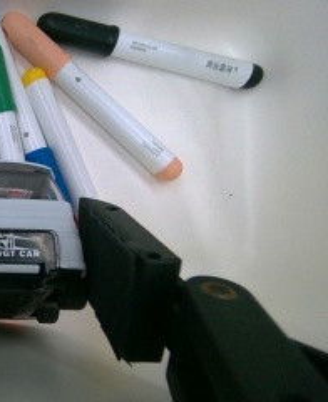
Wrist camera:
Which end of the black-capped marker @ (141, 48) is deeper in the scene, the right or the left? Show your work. Ends: right (261, 80); left (38, 21)
Axis, left to right (right, down, forward): (0.83, 0.22, 0.51)
Result: right
